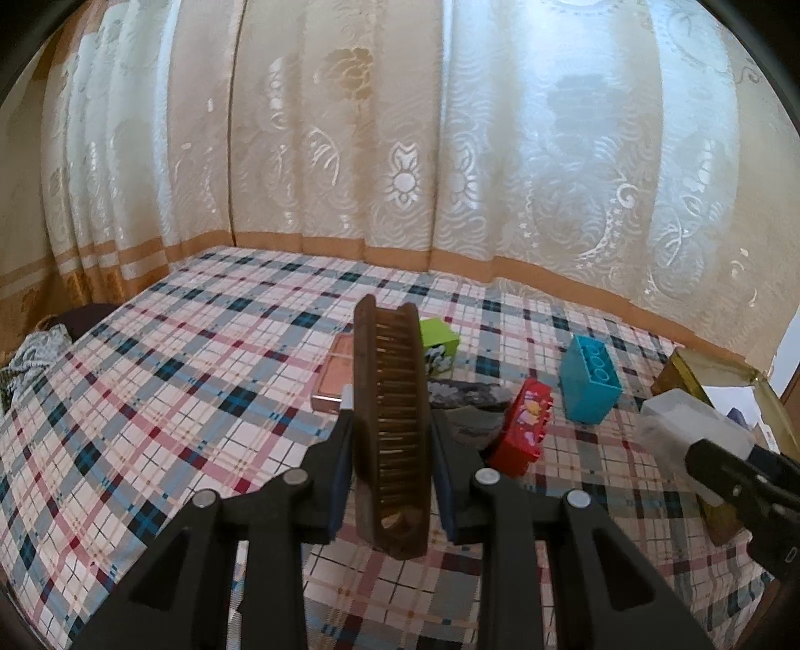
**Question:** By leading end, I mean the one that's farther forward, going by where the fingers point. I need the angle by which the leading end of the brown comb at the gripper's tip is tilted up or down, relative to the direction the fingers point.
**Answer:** 58 degrees up.

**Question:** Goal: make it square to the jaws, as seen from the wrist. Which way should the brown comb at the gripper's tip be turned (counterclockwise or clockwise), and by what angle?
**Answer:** Turn it 4 degrees clockwise.

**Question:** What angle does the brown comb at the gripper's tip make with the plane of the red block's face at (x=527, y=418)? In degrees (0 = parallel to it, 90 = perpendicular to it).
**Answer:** 36 degrees.

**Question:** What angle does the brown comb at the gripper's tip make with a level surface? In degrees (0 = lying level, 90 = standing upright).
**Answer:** 37 degrees.

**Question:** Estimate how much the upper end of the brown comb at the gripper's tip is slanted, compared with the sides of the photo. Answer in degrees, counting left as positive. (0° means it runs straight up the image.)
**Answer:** 3

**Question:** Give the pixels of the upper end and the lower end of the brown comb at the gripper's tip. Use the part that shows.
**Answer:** (x=385, y=294) and (x=398, y=559)

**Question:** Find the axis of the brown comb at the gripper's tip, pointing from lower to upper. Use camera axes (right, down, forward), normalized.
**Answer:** [-0.06, -0.94, 0.33]

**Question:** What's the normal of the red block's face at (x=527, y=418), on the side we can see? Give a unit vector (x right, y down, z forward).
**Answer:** [0.13, -0.82, -0.55]

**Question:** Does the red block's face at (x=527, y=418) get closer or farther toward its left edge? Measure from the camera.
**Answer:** Closer.

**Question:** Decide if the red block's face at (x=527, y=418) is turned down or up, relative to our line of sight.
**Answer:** Up.

